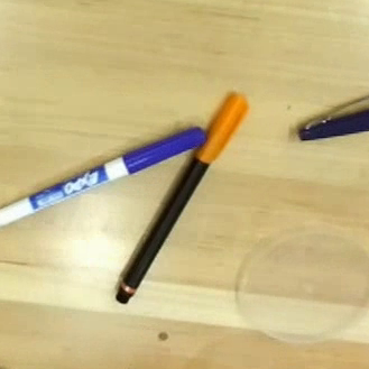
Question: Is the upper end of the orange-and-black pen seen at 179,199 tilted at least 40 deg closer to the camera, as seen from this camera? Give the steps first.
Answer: Ends: upper 242,95; lower 116,300
Axis, lower to upper (right, down, forward): [0.49, -0.82, -0.30]
Result: Nope.

